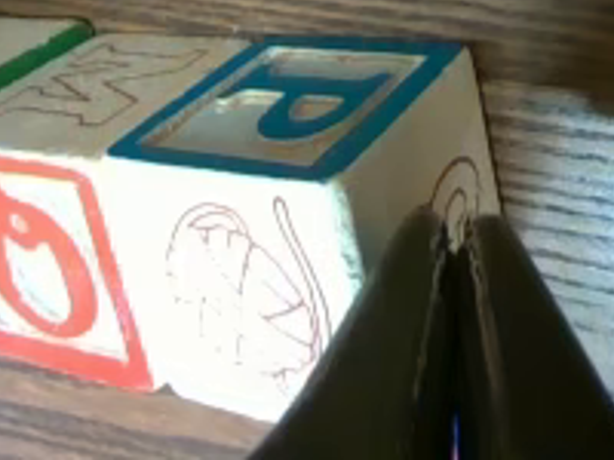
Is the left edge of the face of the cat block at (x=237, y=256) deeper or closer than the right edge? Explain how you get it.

Normal (right, down, forward): x=-0.49, y=0.56, z=-0.67
Result: deeper

